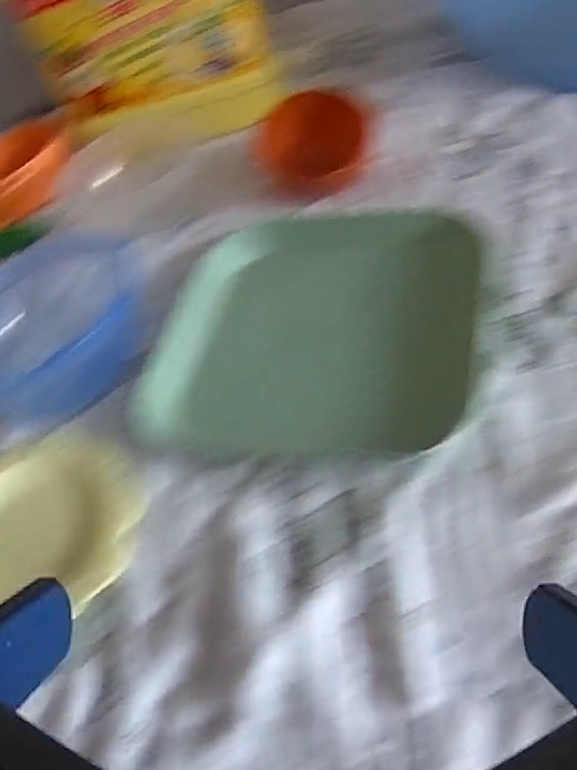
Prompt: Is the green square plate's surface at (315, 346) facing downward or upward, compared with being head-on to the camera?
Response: Up.

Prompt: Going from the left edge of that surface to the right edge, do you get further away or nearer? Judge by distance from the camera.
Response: Nearer.

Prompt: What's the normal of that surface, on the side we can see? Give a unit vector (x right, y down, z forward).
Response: [-0.31, -0.61, -0.73]

